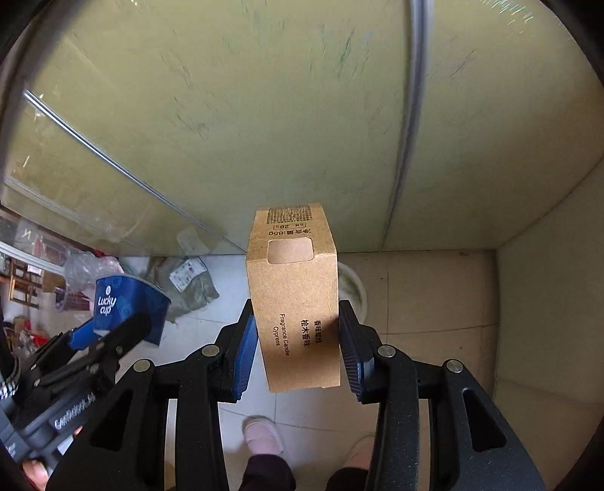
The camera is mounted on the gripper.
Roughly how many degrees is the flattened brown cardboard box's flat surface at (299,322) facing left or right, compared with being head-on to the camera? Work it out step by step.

Normal (right, down, forward): (0.07, 0.23, -0.97)
Result: Right by 4 degrees.

